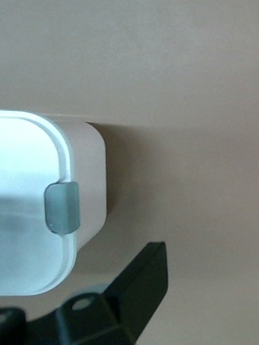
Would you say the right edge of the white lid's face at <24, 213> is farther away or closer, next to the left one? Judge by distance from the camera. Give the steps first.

Normal (right, down, forward): x=-0.36, y=0.23, z=-0.90
Result: Closer

